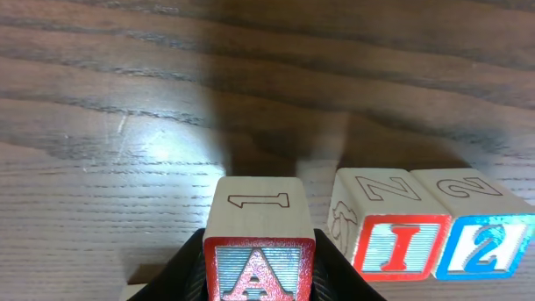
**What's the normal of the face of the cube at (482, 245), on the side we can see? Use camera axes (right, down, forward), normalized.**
(0.08, 0.43, -0.90)

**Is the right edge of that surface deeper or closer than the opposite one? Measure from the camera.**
deeper

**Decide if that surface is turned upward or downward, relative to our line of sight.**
down

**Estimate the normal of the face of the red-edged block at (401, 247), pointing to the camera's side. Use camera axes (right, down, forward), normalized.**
(0.07, 0.43, -0.90)

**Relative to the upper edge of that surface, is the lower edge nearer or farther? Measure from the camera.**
farther

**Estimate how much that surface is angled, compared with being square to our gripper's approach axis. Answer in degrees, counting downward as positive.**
-2

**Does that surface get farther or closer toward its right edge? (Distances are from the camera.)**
farther

